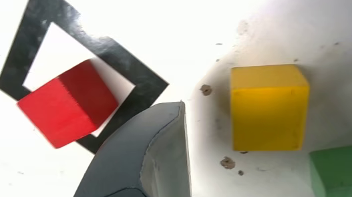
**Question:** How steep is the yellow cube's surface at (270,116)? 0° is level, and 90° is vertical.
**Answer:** 2 degrees.

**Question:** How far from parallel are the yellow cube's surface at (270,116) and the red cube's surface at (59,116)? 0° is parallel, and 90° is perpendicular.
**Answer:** 2 degrees.

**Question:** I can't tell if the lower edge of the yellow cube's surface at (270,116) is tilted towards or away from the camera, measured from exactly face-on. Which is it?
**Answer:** Away.

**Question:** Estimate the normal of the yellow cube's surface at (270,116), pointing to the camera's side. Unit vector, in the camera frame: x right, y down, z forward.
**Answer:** x=-0.19, y=0.37, z=-0.91

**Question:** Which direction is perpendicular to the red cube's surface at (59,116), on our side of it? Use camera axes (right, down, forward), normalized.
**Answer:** x=-0.16, y=0.38, z=-0.91

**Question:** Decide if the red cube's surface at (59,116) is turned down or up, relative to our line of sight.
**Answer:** Down.

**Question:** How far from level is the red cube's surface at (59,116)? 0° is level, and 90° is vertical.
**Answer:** 1 degree.

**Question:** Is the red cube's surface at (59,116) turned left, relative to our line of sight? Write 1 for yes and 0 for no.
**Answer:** 1

